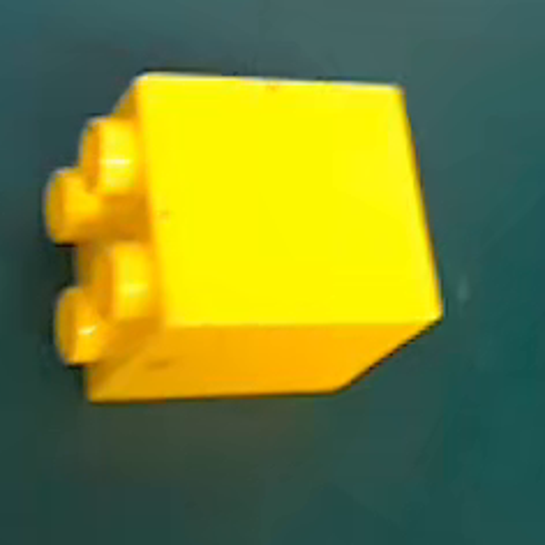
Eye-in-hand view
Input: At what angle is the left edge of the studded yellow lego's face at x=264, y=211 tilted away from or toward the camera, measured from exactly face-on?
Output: Toward by 26 degrees.
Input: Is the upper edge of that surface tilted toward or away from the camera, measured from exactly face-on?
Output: Away.
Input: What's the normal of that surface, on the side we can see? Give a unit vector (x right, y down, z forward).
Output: (0.41, -0.34, -0.85)
